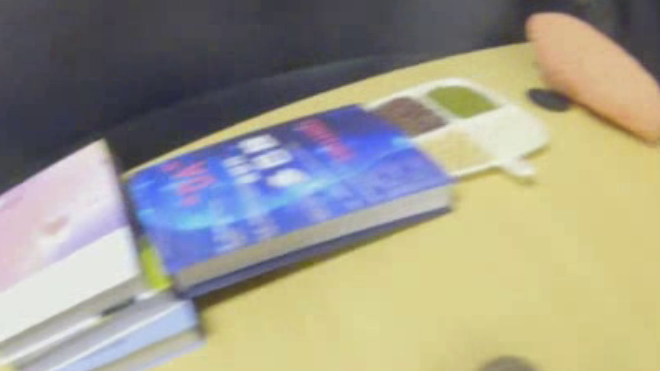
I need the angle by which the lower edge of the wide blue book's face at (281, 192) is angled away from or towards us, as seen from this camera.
Towards by 51°.
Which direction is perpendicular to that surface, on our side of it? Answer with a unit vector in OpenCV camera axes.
(-0.11, -0.78, -0.61)
